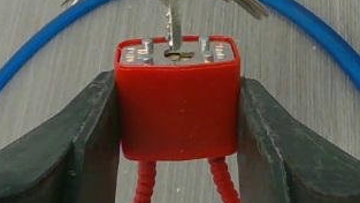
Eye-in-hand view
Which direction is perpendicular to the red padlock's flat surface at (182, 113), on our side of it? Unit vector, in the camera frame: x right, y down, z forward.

[0.04, 0.46, -0.89]

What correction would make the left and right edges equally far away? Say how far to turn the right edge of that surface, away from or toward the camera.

Turn it toward the camera by 3 degrees

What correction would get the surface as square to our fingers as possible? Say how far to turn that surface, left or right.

Turn it left by 3 degrees

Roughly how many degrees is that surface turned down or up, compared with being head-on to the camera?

Down by 29 degrees

